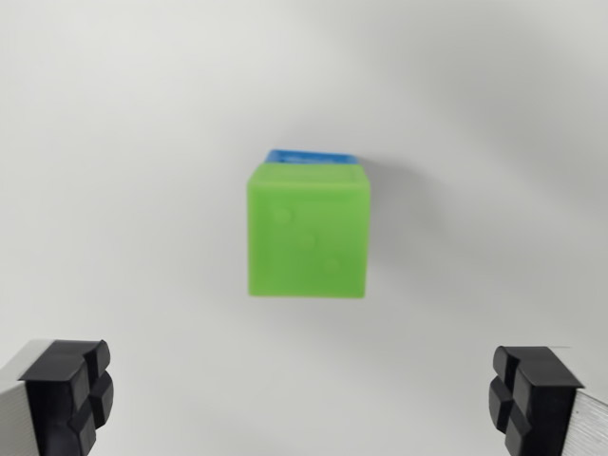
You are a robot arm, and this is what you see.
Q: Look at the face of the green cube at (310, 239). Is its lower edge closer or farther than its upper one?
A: farther
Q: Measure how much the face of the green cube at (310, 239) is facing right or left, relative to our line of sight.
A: 0°
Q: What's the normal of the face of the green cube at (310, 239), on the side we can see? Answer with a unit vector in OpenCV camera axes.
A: x=-0.01, y=0.26, z=-0.97
